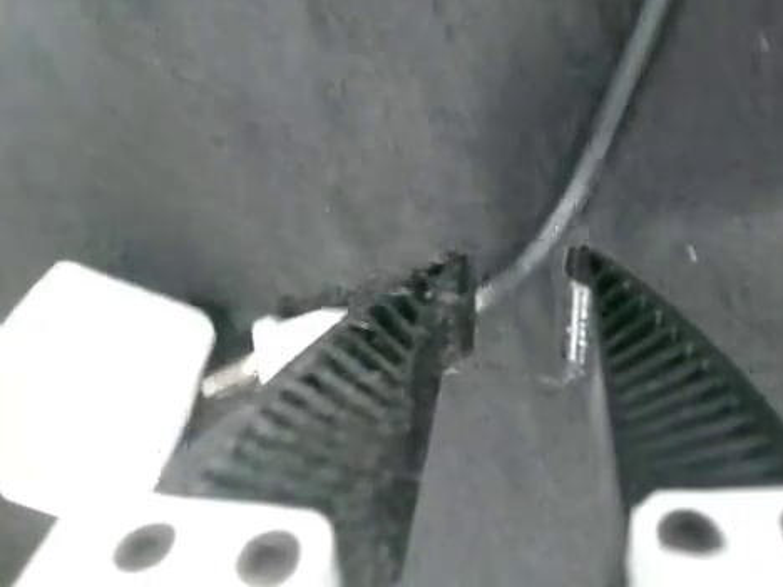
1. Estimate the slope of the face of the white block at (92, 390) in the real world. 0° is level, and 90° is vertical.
12 degrees
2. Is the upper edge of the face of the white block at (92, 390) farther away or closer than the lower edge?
Closer
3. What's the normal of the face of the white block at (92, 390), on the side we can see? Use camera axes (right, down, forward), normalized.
x=0.00, y=0.52, z=-0.85
